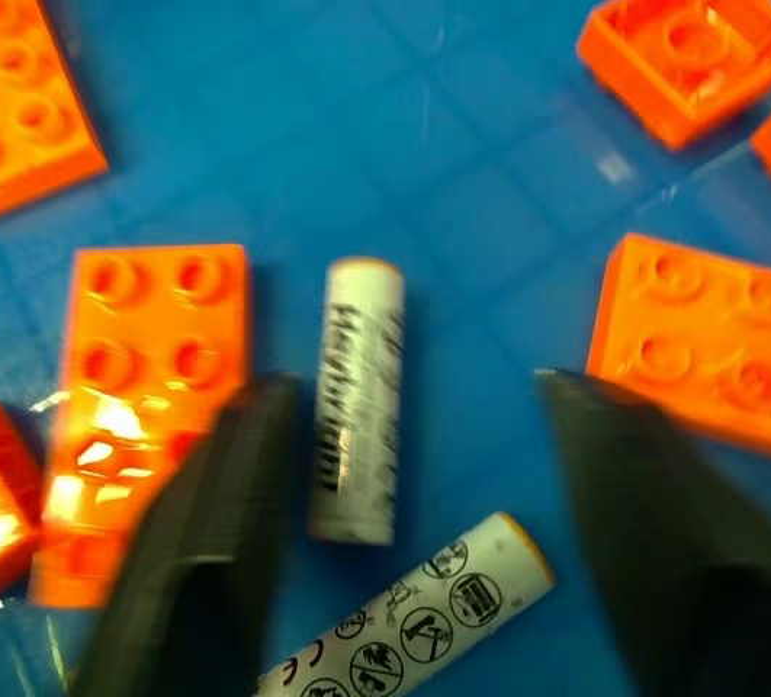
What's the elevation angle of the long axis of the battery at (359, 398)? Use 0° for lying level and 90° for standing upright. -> 3°.
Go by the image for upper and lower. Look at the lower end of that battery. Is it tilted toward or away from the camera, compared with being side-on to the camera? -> Toward.
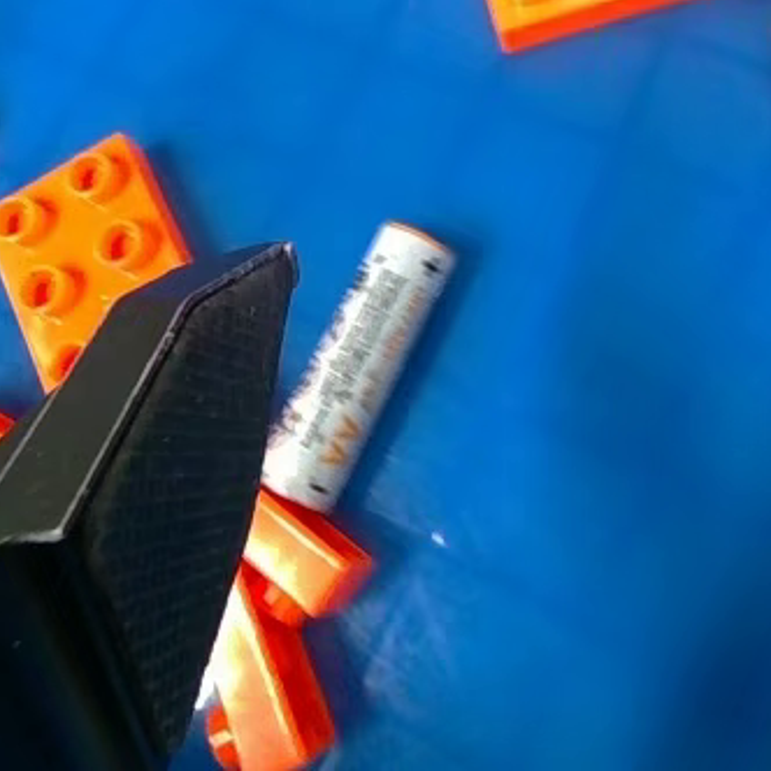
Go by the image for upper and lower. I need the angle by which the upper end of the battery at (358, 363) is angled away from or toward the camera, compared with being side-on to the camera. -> Away by 1°.
